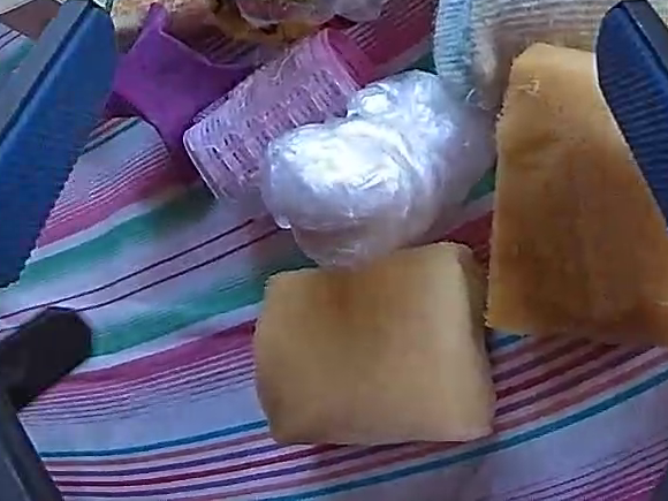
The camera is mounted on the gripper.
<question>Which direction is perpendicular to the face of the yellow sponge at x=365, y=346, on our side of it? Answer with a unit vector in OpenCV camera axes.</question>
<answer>[-0.61, -0.12, -0.78]</answer>
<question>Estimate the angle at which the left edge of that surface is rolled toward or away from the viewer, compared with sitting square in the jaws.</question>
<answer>36° away</answer>
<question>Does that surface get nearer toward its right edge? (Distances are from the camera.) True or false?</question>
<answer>true</answer>
